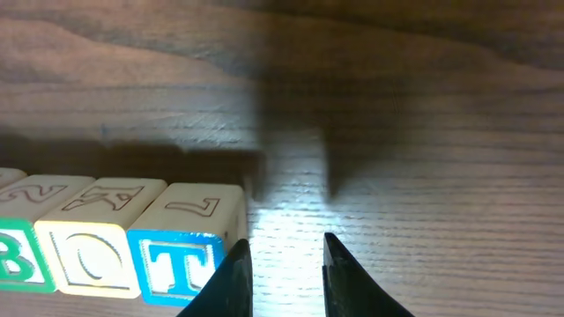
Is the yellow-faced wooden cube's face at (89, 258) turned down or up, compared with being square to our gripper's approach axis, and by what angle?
Up by 4°
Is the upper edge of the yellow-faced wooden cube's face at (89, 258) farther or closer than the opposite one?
Closer
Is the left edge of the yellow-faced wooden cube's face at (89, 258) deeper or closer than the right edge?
Deeper
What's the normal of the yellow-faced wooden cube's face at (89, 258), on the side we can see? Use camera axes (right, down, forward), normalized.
(-0.08, 0.36, -0.93)
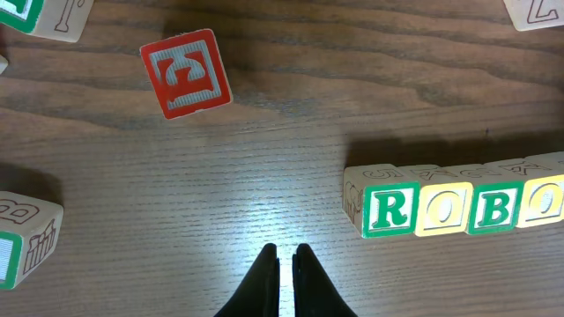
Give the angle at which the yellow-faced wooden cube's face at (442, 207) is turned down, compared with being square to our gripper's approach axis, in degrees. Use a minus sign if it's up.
-10
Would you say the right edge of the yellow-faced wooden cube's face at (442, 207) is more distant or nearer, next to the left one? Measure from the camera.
More distant
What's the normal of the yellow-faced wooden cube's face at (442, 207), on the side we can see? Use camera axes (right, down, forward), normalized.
(0.13, 0.28, -0.95)
